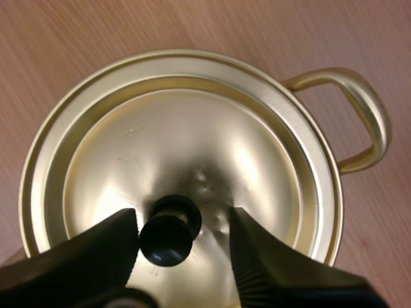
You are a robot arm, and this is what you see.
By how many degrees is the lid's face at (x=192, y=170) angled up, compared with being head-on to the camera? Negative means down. -9
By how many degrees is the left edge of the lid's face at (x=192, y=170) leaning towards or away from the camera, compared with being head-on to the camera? 6 deg away
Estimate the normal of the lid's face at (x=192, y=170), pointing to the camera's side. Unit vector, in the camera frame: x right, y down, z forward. [-0.05, 0.09, -1.00]
